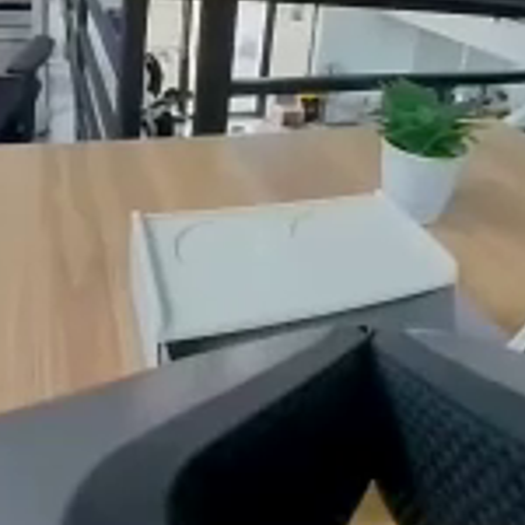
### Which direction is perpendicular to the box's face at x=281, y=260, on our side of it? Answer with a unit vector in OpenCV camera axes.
x=0.07, y=-0.79, z=-0.62

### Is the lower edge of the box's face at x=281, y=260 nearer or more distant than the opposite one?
Nearer

